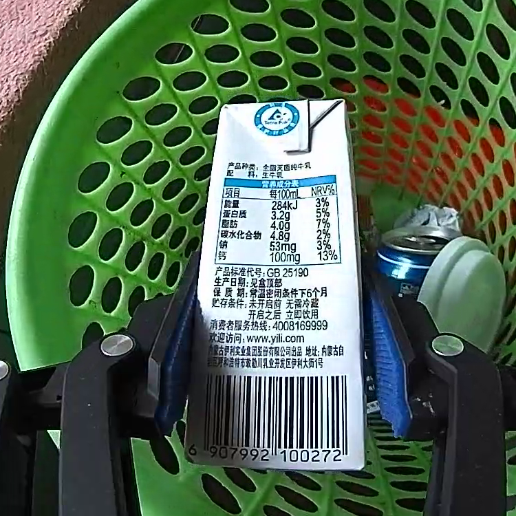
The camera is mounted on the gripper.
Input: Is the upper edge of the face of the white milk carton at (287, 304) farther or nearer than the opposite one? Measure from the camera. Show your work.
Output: Normal (right, down, forward): x=-0.11, y=-0.31, z=-0.94
Result: farther
